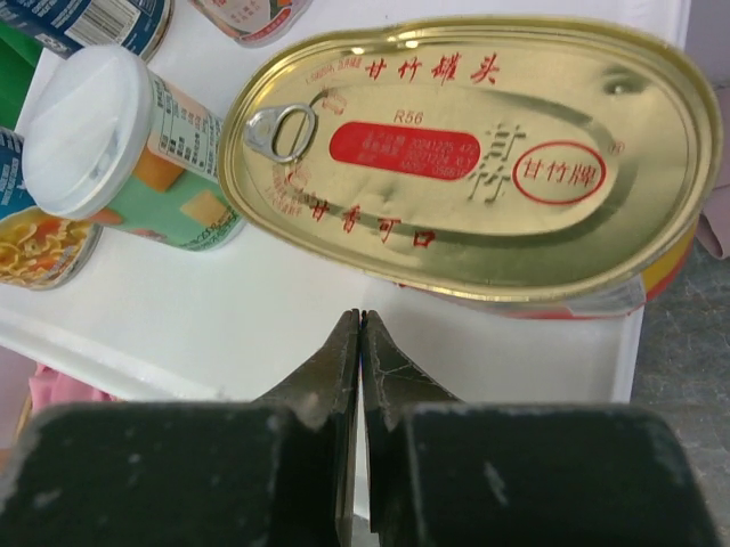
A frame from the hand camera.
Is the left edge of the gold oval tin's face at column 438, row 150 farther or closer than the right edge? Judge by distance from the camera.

farther

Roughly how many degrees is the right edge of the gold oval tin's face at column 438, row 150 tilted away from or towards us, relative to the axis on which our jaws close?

towards us by 29°

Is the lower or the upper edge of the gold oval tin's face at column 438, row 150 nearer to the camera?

the lower edge

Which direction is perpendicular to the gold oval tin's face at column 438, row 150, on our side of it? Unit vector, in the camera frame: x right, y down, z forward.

x=-0.47, y=-0.25, z=-0.84

